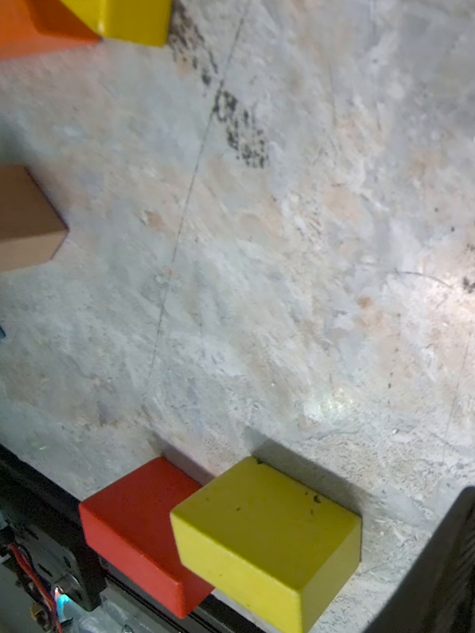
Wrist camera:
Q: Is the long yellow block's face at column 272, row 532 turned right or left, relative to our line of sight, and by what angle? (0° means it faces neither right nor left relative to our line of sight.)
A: Left by 7°
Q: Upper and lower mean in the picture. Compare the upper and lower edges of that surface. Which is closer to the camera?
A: Lower
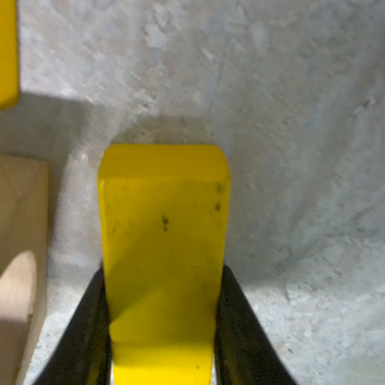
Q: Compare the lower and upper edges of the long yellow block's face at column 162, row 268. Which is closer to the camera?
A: Upper
